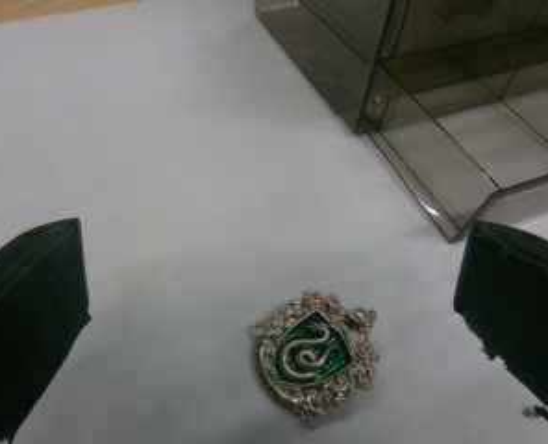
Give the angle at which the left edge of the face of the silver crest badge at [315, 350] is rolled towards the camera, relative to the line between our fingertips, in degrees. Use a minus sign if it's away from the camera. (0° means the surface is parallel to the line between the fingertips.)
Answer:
-14
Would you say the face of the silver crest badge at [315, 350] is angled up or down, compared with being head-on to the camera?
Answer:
Up.
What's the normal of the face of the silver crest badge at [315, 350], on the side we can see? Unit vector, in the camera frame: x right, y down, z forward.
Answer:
(-0.16, -0.44, -0.89)
